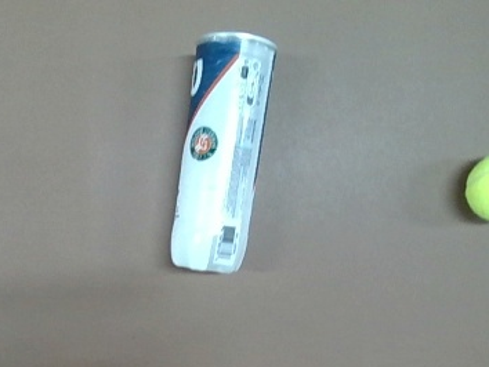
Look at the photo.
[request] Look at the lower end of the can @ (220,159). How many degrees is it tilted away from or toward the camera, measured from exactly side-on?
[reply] toward by 5°
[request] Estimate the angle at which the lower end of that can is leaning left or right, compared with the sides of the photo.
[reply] left by 7°
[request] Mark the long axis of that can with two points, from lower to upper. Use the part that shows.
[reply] (206,271) and (236,32)
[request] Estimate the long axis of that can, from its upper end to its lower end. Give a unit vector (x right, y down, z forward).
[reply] x=-0.12, y=0.99, z=-0.05
